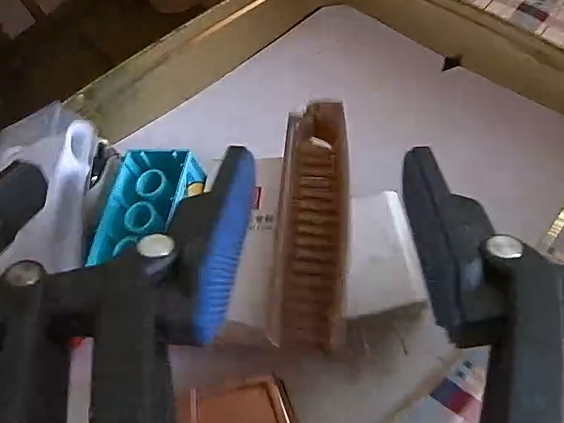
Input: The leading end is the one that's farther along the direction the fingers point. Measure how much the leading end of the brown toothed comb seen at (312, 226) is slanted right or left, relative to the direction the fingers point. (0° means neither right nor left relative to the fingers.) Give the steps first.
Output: Ends: upper (318, 101); lower (306, 349)
Axis, lower to upper (right, down, forward): (0.09, -0.88, 0.46)
Fingers: (0.08, -0.59, 0.80)
Result: 2° right
